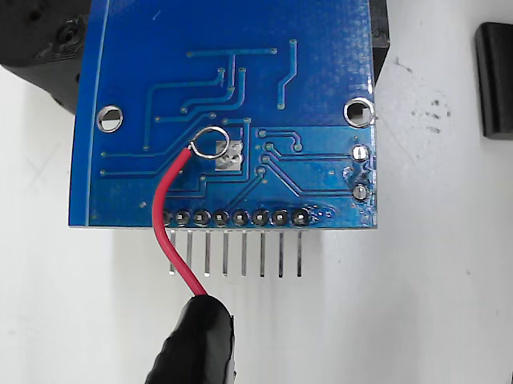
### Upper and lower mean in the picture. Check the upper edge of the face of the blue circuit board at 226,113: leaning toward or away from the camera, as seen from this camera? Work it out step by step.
Normal (right, down, forward): x=-0.07, y=-0.11, z=-0.99
Result: away

